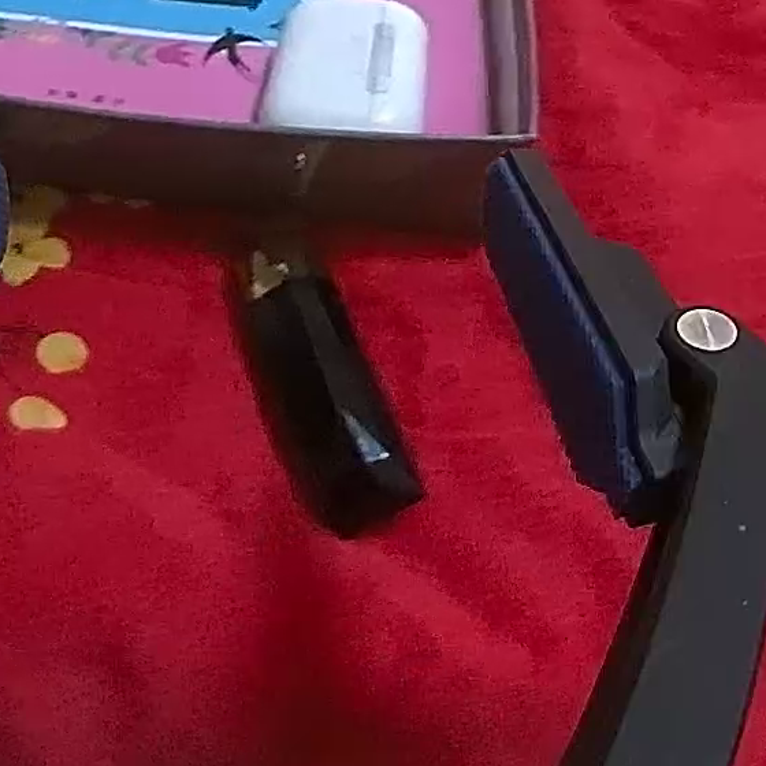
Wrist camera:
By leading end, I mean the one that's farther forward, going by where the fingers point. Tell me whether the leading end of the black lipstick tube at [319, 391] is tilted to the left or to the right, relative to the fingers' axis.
Left.
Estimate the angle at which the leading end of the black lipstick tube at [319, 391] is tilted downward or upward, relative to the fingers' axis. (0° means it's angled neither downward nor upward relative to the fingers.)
21° up.
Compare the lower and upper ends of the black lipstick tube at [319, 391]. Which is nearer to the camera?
Lower.
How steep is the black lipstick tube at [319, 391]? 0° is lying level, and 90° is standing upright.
3°.
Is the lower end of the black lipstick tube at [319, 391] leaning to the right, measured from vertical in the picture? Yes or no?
Yes.
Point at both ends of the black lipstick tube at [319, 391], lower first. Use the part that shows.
[379, 528] and [261, 250]
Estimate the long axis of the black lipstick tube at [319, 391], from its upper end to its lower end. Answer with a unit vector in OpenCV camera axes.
[0.39, 0.86, -0.33]
